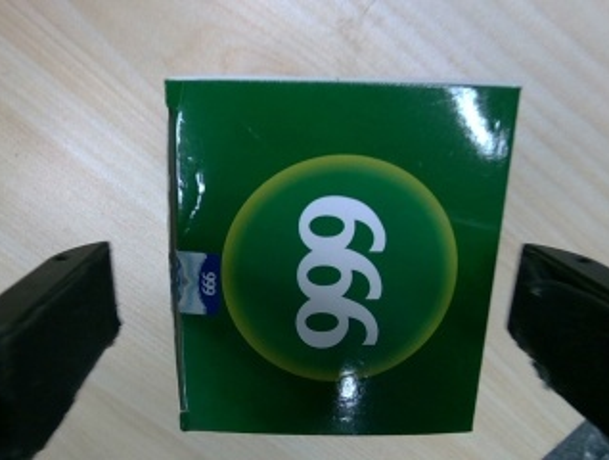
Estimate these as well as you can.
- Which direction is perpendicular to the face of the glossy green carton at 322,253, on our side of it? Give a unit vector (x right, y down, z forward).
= [0.07, 0.22, -0.97]
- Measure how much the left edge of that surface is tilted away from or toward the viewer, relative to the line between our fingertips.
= away from the viewer by 1°
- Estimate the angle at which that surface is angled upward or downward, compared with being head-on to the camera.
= downward by 16°
